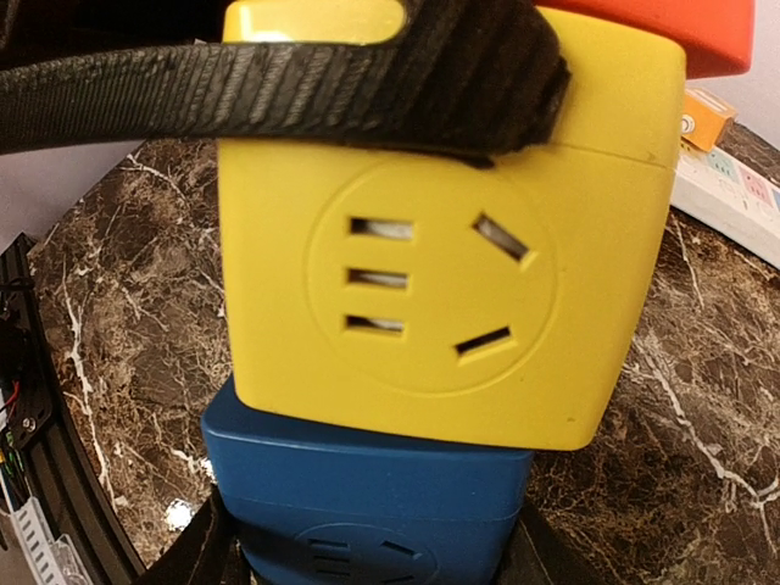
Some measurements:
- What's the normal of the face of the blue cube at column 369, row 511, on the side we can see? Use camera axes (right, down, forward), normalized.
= (-0.08, 0.34, -0.94)
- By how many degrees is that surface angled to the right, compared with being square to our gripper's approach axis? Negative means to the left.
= -6
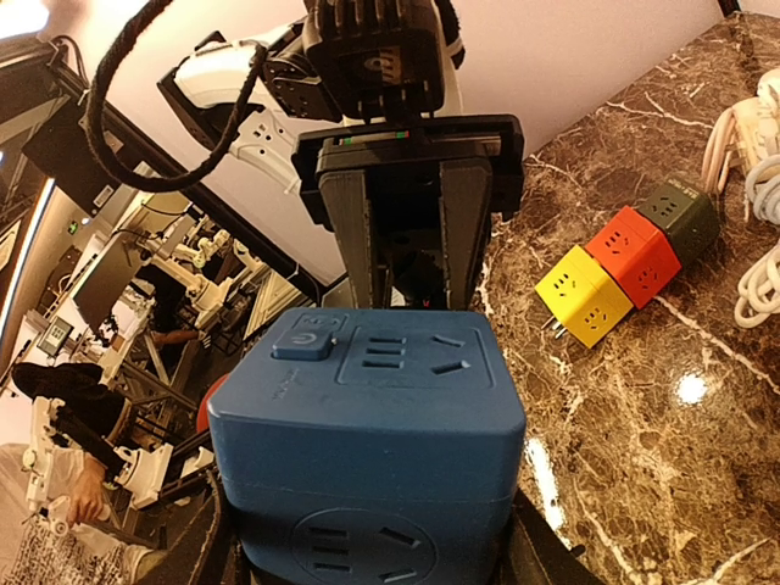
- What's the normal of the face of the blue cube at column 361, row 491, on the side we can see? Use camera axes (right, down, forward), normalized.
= (-0.05, 0.24, -0.97)
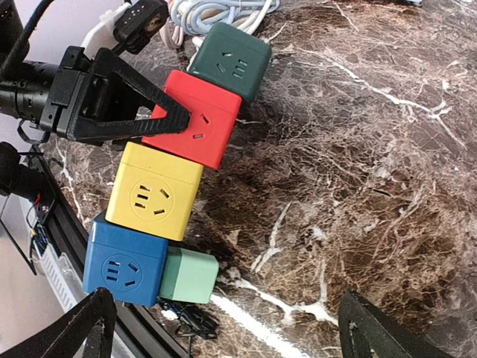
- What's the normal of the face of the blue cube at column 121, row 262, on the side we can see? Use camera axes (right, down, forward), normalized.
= (0.36, -0.01, -0.93)
